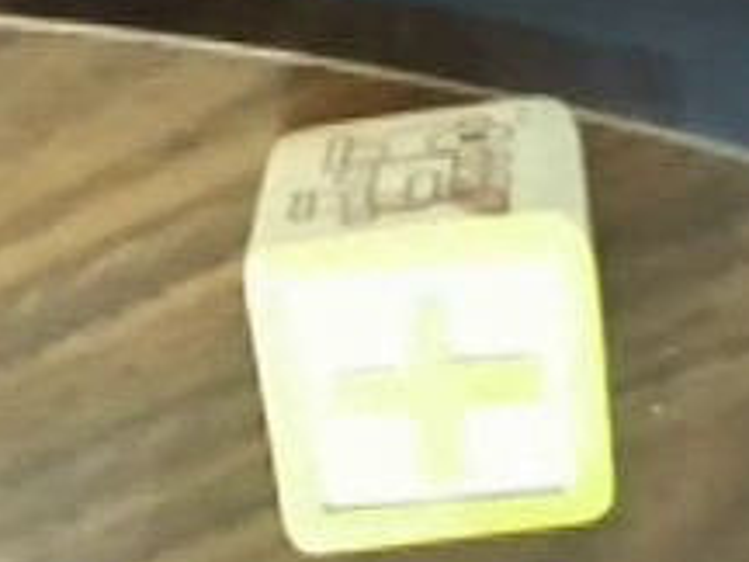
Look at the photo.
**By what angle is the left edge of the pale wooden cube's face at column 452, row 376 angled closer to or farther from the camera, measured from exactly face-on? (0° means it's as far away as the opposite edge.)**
farther by 4°

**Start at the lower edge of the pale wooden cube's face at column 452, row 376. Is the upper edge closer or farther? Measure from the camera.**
closer

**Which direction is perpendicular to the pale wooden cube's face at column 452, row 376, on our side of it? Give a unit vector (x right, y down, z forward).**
(-0.09, 0.39, -0.92)

